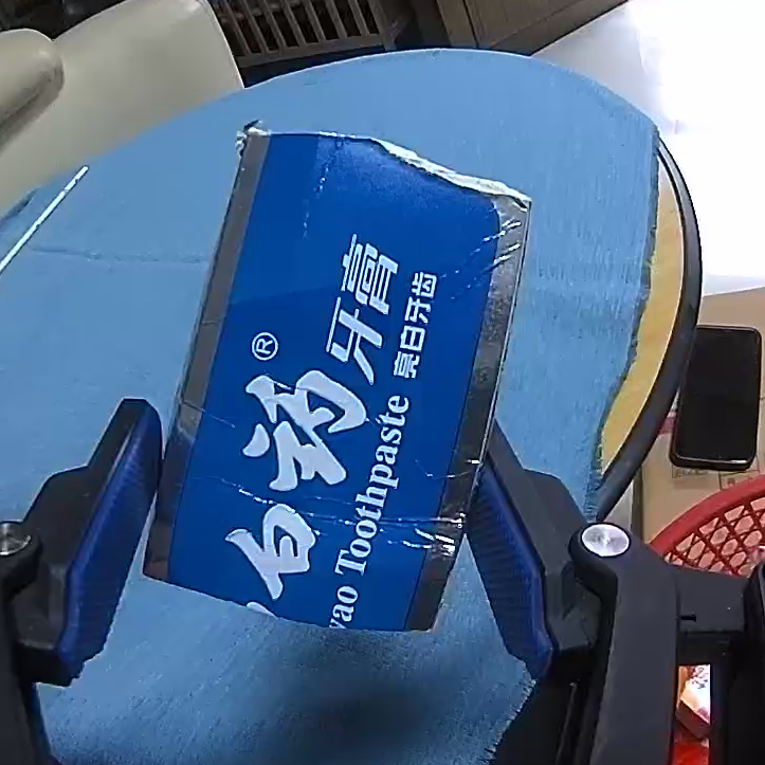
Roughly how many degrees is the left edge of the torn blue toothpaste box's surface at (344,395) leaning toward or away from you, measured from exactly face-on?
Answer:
away from me by 4 degrees
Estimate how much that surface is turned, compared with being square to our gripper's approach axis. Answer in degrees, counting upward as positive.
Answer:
27
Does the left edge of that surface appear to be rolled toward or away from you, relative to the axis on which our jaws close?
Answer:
away from me
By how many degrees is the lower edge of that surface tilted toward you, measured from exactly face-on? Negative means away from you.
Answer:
-1
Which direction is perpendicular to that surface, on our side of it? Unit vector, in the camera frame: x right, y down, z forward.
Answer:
[-0.02, 0.00, -1.00]
